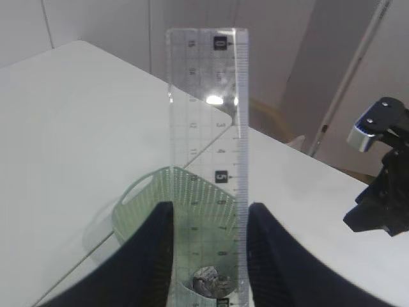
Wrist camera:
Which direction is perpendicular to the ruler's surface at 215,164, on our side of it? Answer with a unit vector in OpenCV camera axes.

x=0.05, y=0.09, z=-1.00

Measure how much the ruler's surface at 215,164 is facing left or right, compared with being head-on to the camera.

5° right

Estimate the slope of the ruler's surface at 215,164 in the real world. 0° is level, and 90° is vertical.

51°

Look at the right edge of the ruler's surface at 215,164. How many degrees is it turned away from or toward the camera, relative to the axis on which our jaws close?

3° away from the camera

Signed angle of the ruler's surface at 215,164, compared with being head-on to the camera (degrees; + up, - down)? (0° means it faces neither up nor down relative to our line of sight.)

-7

